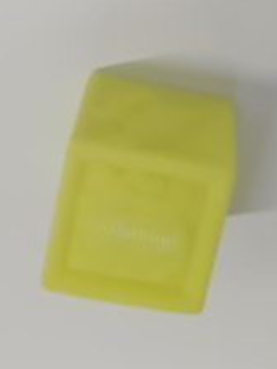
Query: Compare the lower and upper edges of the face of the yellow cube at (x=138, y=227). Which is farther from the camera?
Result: lower
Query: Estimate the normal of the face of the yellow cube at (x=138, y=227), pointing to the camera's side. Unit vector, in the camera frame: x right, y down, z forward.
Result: (0.11, 0.48, -0.87)
